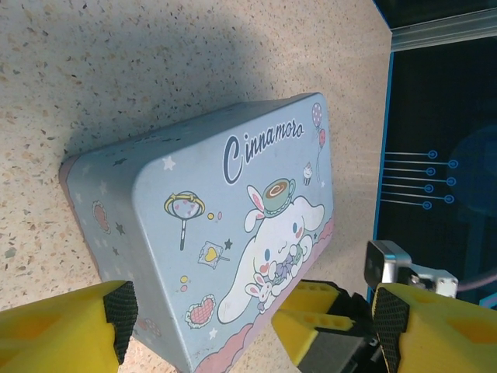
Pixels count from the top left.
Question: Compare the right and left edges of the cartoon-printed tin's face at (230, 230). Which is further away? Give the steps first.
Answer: Normal (right, down, forward): (0.78, 0.11, -0.61)
Result: right

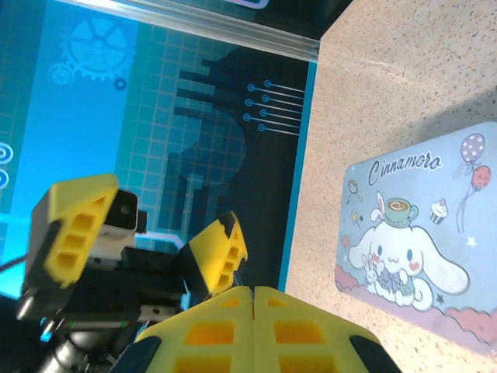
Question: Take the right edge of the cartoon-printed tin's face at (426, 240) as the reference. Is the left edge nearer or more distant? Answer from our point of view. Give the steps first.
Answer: Normal (right, down, forward): (-0.97, -0.14, -0.19)
Result: more distant

